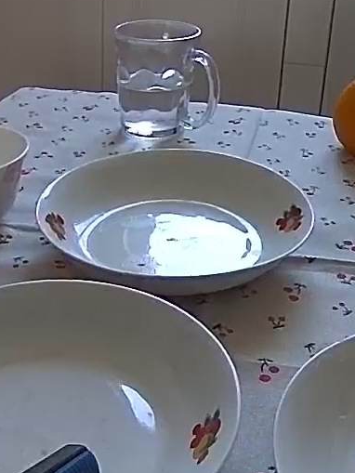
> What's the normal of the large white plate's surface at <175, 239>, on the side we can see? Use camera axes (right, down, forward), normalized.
[-0.01, -0.86, -0.51]
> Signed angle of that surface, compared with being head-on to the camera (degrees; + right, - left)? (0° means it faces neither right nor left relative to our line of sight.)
-1
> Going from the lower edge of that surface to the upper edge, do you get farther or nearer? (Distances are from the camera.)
Farther.
